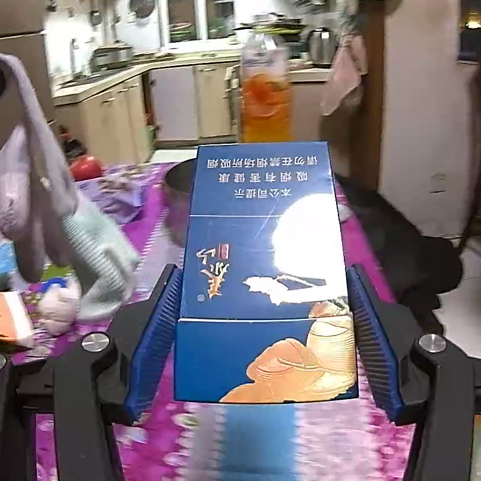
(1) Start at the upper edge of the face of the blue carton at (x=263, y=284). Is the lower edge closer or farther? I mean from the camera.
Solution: closer
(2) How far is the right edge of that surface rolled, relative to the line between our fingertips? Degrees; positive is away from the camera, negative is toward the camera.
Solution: -2
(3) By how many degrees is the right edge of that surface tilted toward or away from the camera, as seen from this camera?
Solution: 3 degrees toward the camera
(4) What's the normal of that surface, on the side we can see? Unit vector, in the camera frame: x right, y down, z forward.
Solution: (-0.09, -0.49, -0.87)
